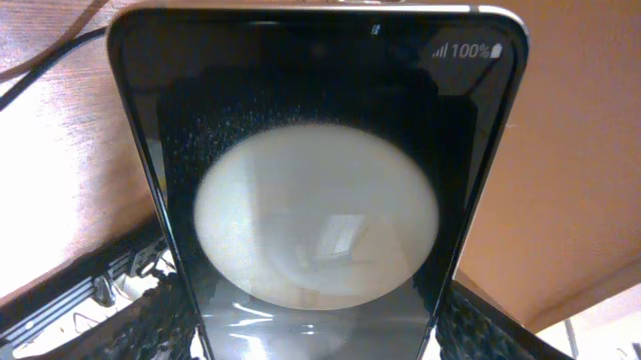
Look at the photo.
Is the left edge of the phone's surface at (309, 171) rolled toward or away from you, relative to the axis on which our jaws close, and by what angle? away from me by 1°
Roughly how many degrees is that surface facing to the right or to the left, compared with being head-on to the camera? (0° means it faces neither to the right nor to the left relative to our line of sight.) to the left by 3°
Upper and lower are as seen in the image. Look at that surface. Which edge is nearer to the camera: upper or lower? the upper edge
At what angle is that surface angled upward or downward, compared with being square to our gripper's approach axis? downward by 3°
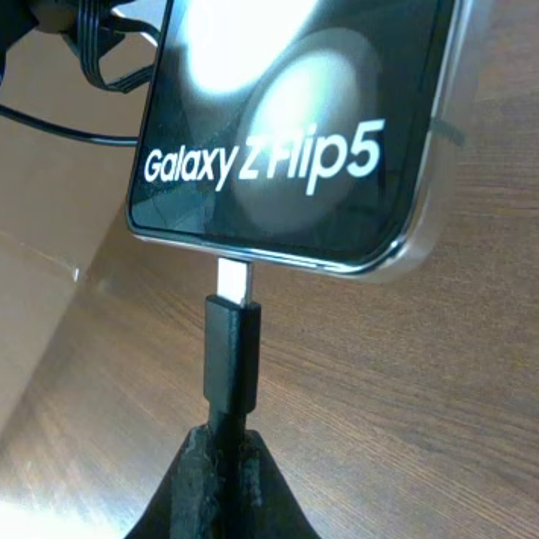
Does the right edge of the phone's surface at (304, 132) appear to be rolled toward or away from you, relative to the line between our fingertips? toward me
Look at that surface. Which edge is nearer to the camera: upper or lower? the lower edge
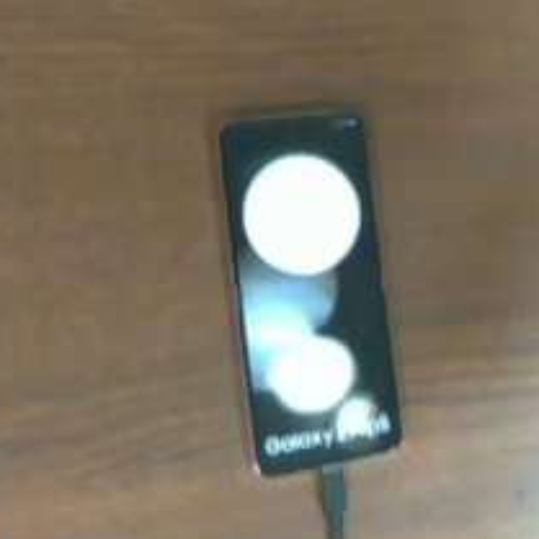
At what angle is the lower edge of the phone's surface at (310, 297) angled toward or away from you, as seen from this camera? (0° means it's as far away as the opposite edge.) away from me by 2°
